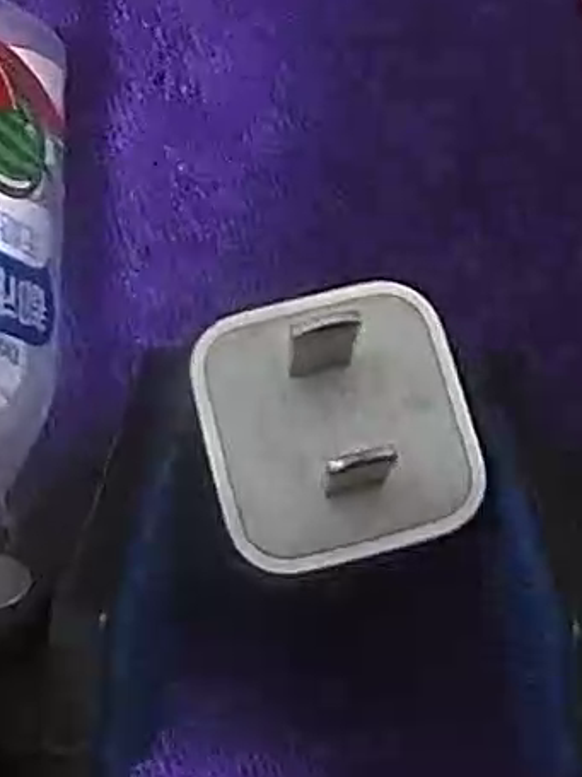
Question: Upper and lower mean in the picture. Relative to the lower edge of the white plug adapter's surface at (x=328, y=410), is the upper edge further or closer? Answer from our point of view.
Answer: Further.

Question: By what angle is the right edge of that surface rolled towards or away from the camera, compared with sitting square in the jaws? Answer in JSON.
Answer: {"direction": "towards", "degrees": 1}

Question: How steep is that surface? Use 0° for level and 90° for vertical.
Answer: 4 degrees.

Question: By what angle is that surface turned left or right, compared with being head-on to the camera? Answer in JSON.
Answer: {"direction": "left", "degrees": 1}

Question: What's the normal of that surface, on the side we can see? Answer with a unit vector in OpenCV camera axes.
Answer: [-0.04, -0.28, -0.96]

